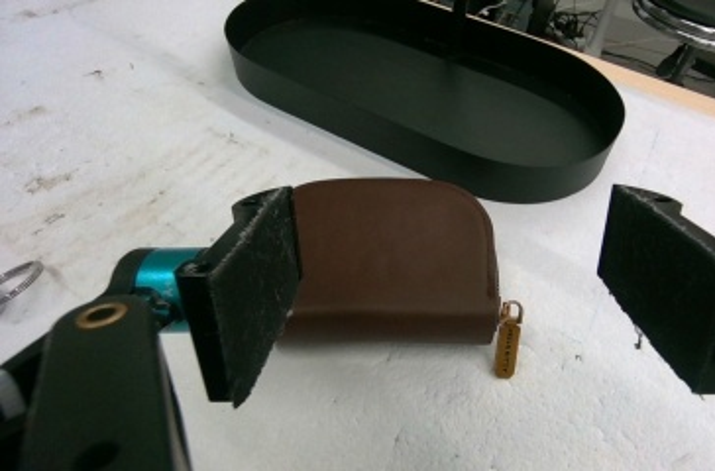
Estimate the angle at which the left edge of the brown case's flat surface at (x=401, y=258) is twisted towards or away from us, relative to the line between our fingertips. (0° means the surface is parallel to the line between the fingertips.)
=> 2 deg towards
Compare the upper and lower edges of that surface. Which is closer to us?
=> lower
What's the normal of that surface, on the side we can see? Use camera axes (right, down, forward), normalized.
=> [-0.06, -0.67, -0.74]
